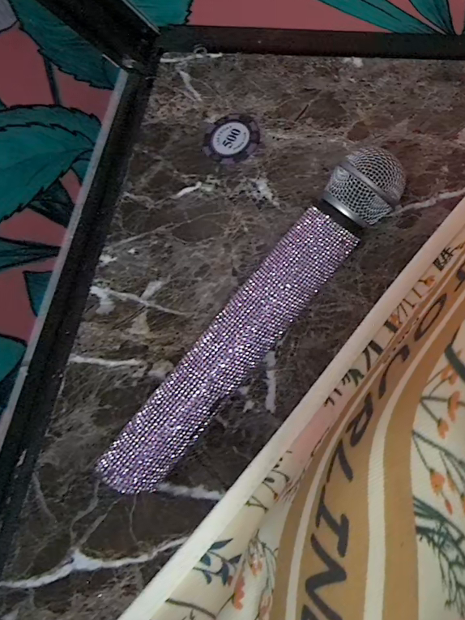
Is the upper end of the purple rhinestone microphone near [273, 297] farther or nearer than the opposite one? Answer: Nearer
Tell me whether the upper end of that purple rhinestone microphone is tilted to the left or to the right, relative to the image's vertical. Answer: Right
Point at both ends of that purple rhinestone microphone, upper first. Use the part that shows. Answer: [391, 156] and [112, 489]
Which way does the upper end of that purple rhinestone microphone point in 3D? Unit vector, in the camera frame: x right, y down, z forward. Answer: (0.59, -0.79, -0.19)
